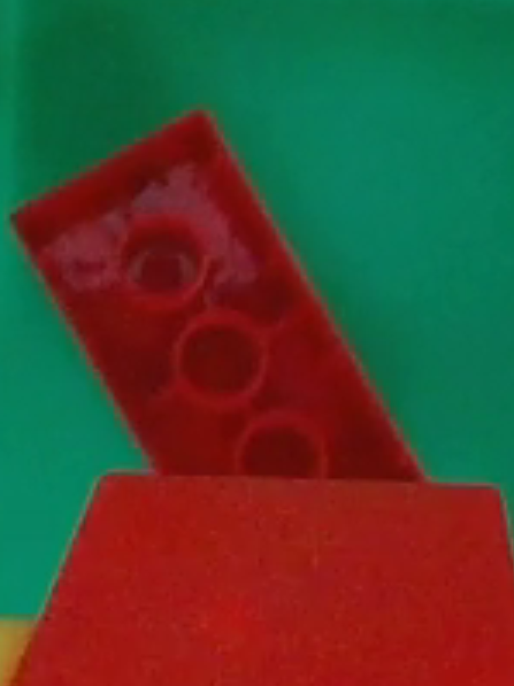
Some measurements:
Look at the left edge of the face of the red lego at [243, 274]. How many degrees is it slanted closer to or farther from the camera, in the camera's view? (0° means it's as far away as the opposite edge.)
Farther from the camera by 1 deg
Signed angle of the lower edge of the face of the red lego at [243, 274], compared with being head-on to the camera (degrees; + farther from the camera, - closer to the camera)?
-6
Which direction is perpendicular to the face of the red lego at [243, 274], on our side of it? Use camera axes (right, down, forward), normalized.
[-0.01, -0.06, -1.00]
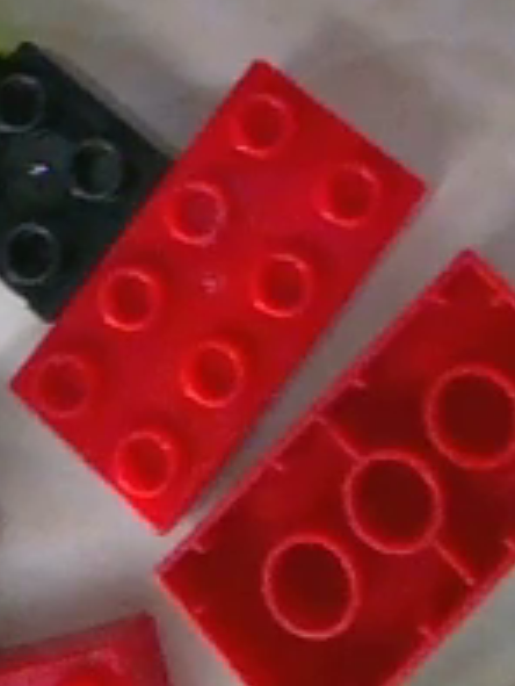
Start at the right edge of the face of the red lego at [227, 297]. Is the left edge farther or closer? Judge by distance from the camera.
Farther
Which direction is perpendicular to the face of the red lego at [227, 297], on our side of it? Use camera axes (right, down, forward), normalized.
[-0.15, 0.04, -0.99]
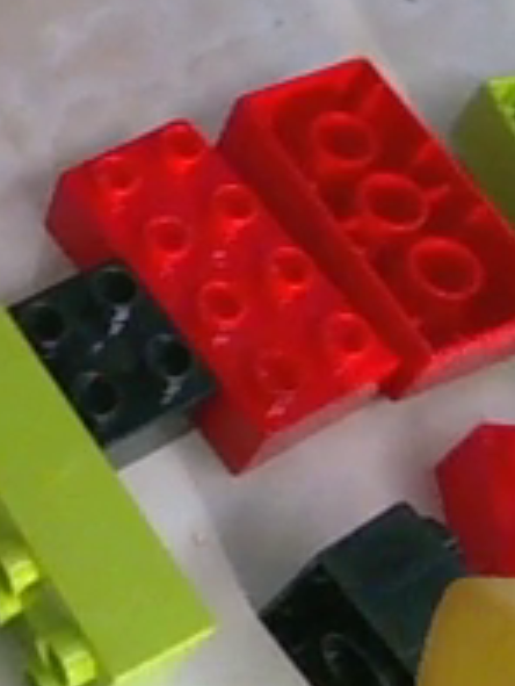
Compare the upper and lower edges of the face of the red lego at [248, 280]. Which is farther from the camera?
The upper edge
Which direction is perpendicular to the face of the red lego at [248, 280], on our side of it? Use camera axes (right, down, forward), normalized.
[0.27, -0.44, -0.86]
